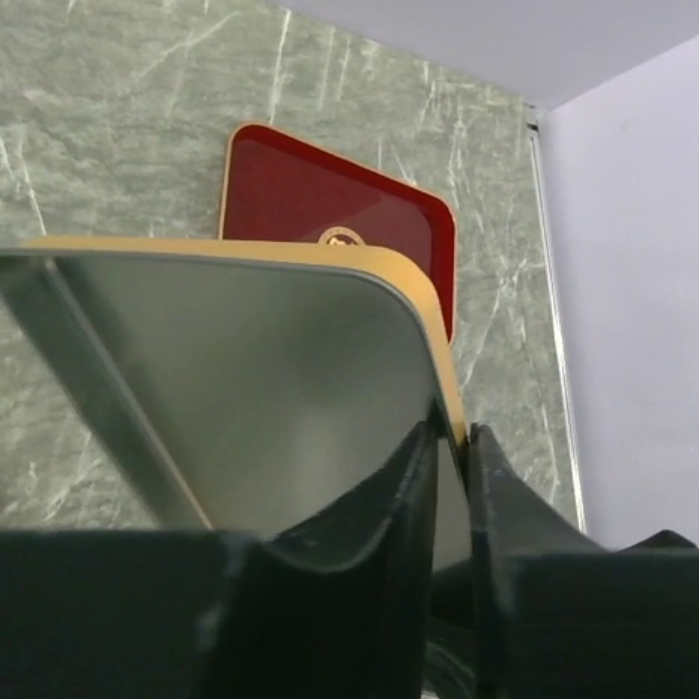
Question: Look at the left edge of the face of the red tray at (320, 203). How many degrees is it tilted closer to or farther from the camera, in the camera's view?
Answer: closer by 32°

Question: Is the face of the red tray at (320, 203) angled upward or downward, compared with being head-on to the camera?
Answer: up

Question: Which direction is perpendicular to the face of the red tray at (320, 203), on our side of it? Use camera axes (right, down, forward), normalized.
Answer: x=0.54, y=-0.10, z=-0.83

